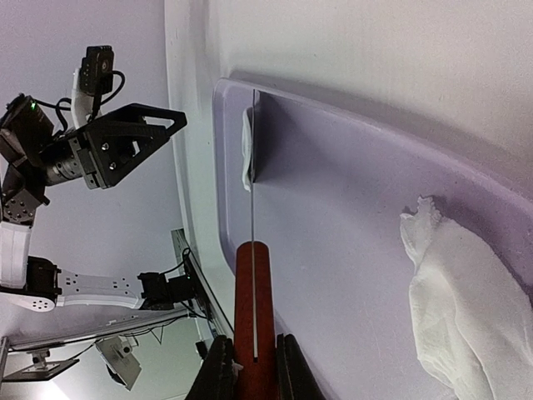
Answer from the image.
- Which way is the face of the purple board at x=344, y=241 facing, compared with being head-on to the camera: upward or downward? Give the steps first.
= Normal (right, down, forward): x=-0.89, y=0.19, z=-0.41
Result: Downward.
